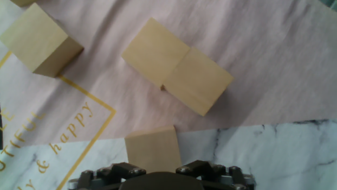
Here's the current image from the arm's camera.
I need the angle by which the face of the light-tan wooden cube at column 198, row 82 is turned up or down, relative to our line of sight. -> 6° up
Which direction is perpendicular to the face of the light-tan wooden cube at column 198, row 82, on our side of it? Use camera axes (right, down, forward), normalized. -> [-0.01, -0.05, -1.00]
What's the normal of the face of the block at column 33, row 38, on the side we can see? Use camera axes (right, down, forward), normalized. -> [0.02, -0.06, -1.00]
